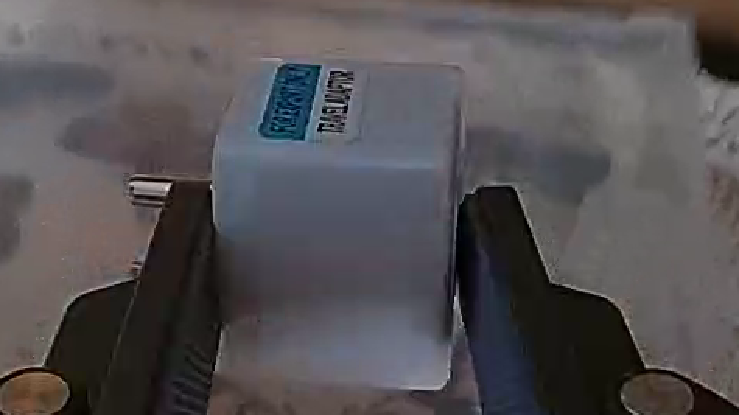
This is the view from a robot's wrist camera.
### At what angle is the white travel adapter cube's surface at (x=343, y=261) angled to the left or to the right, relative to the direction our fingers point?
6 degrees left

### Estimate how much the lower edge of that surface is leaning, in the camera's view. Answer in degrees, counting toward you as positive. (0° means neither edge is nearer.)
-29

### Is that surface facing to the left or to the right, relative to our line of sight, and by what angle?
7 degrees left

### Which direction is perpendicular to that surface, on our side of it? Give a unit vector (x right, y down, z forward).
[-0.08, 0.44, -0.90]

